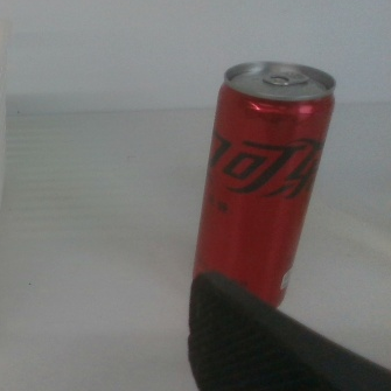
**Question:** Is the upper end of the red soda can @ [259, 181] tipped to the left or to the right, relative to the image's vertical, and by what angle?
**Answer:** 12 degrees right

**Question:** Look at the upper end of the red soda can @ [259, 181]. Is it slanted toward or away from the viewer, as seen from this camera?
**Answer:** Toward

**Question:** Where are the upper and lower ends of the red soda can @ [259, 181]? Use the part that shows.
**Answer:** [284, 63] and [236, 295]

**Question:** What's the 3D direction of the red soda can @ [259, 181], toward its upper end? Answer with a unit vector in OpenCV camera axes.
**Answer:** x=0.12, y=-0.85, z=-0.51

